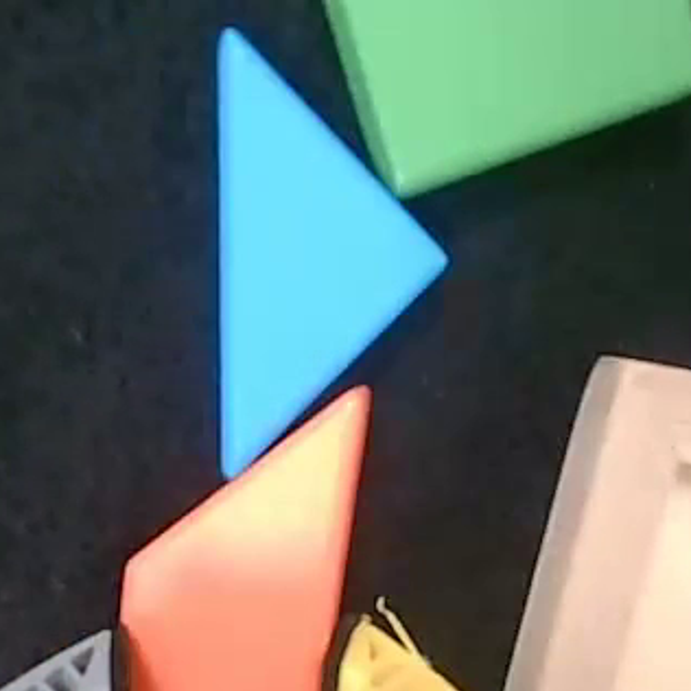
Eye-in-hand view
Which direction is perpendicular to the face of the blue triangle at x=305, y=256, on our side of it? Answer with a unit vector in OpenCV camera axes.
(0.16, 0.10, -0.98)

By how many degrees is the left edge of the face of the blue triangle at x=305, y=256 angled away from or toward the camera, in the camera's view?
toward by 7 degrees

